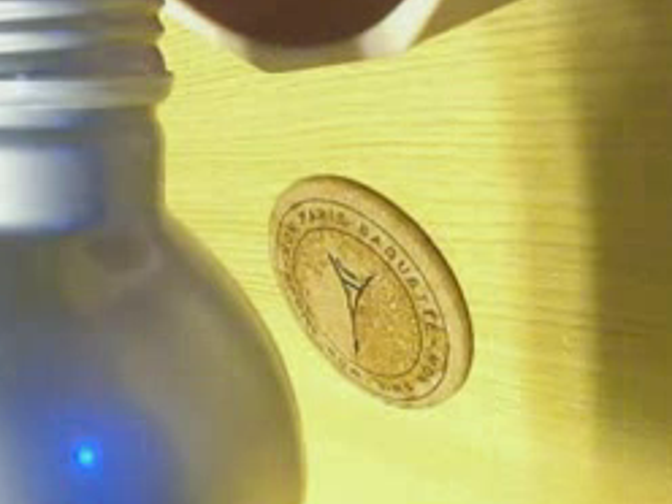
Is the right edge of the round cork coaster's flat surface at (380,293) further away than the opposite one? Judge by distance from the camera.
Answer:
No
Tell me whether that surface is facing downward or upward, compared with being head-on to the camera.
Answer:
Down
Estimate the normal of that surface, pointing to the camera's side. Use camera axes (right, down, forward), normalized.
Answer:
[-0.66, 0.44, -0.61]
